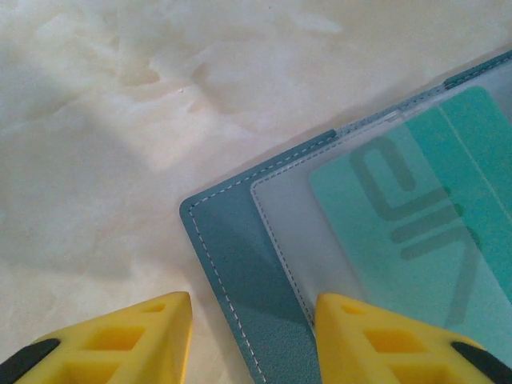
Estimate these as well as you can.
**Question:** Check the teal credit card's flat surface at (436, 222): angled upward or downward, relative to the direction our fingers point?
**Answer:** Up

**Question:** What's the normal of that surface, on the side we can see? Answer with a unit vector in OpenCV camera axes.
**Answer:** x=-0.04, y=-0.19, z=-0.98

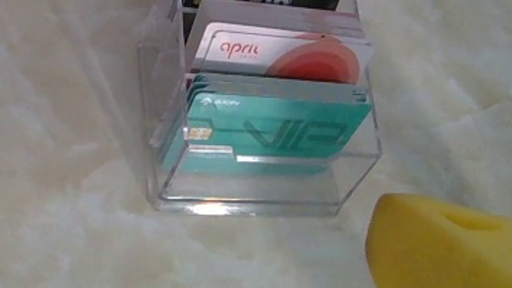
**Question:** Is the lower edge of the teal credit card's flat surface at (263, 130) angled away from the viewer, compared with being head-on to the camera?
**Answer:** Yes

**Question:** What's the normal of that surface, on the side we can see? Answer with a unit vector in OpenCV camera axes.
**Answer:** x=0.33, y=0.71, z=-0.62

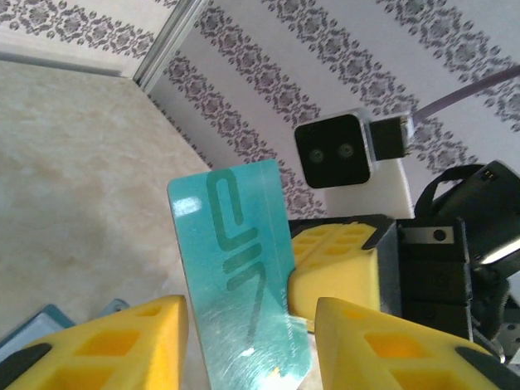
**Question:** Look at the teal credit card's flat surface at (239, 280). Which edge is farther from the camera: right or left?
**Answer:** Right

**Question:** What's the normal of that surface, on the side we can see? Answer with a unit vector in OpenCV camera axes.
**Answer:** x=0.79, y=-0.07, z=-0.60

